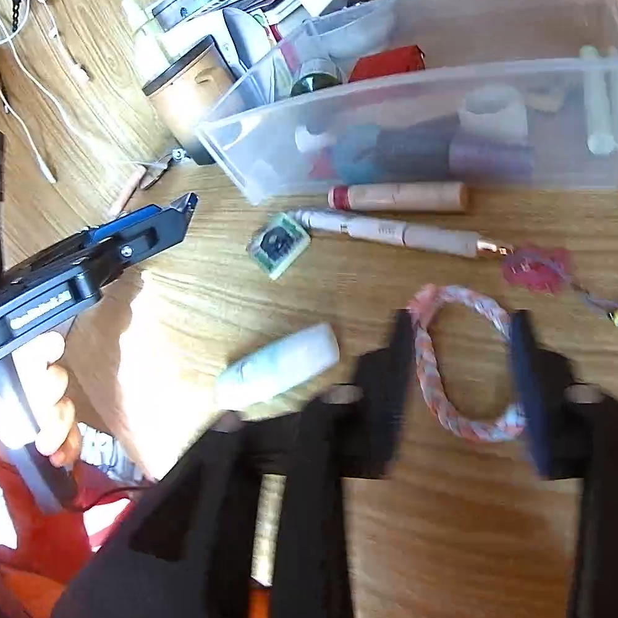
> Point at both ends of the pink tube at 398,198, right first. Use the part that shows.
469,198 and 327,199
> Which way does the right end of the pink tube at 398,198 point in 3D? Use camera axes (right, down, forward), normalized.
x=0.75, y=0.13, z=-0.65
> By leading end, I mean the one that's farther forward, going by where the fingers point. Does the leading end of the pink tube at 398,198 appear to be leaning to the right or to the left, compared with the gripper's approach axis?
left
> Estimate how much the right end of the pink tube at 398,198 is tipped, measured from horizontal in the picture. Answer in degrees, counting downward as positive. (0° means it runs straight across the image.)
0
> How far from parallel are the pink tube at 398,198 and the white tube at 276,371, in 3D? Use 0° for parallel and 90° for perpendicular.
40 degrees
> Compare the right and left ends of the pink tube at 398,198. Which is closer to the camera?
right
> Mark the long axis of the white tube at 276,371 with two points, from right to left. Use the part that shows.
338,338 and 215,402
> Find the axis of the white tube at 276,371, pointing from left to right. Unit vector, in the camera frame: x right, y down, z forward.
x=0.82, y=-0.47, z=-0.33
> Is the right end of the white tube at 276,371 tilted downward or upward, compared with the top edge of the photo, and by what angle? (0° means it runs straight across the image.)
28 degrees up
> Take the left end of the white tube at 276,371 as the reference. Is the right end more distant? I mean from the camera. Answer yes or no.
no
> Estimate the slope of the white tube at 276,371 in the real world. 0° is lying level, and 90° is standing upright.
1 degree
